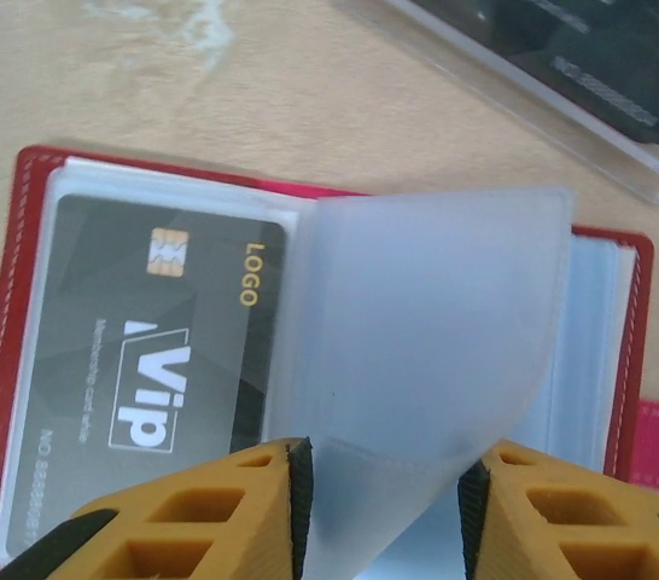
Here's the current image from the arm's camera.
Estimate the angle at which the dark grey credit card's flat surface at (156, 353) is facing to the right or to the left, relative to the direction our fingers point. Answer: 4° right
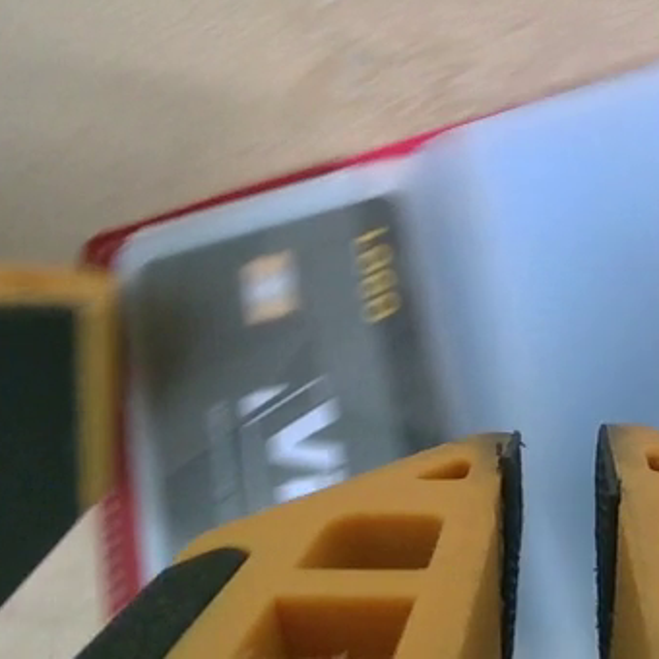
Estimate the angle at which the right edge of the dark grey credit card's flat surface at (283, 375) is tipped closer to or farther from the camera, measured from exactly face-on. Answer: 31° closer
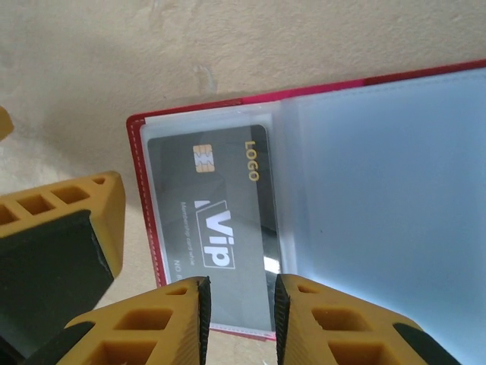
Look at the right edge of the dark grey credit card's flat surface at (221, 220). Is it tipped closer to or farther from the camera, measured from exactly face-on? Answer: closer
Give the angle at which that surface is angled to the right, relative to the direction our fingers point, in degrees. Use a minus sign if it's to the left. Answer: -23
